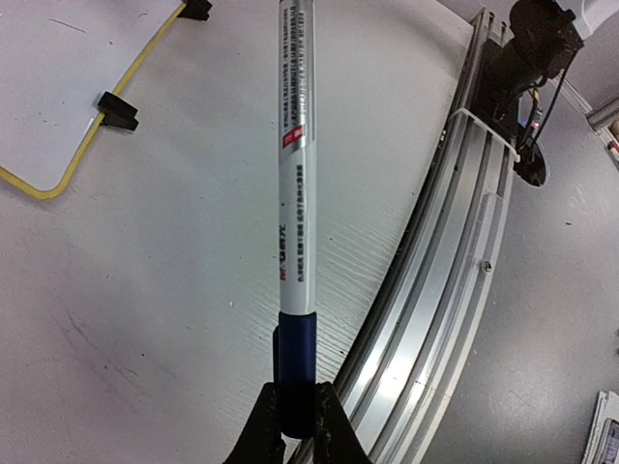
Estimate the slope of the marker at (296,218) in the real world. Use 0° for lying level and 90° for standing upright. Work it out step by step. Ends: lower (296,437); upper (297,0)
Axis, upper to lower (right, down, forward): x=0.00, y=1.00, z=0.05
Up: x=0.23, y=-0.29, z=-0.93
Result: 20 degrees.
